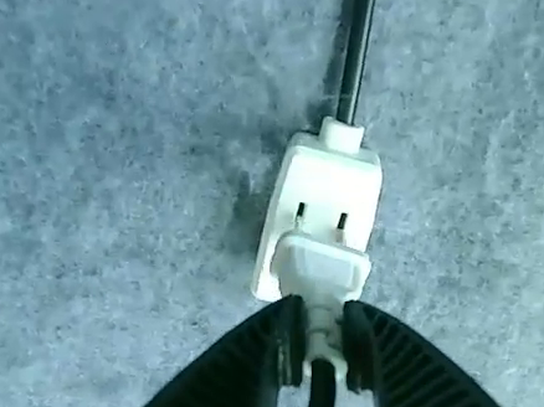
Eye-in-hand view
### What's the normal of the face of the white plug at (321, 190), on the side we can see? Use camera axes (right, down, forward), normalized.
x=-0.09, y=0.27, z=-0.96

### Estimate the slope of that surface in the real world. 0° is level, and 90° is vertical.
9 degrees

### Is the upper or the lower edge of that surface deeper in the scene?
the lower edge

